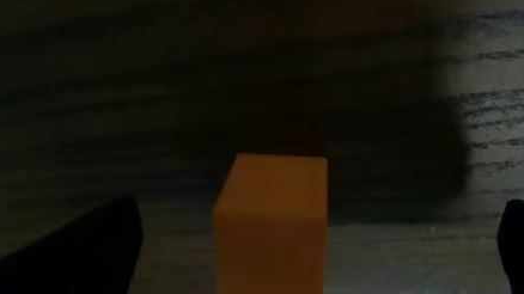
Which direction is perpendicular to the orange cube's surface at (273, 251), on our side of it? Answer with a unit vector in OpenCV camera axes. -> x=-0.16, y=0.41, z=-0.90
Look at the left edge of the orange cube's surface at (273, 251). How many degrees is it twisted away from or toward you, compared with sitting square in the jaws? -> 2 degrees toward me
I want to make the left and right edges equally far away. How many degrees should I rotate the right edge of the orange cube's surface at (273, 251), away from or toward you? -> turn it 9 degrees away from me
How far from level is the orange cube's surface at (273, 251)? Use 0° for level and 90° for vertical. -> 2 degrees
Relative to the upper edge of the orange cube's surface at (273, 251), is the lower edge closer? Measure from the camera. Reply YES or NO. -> NO
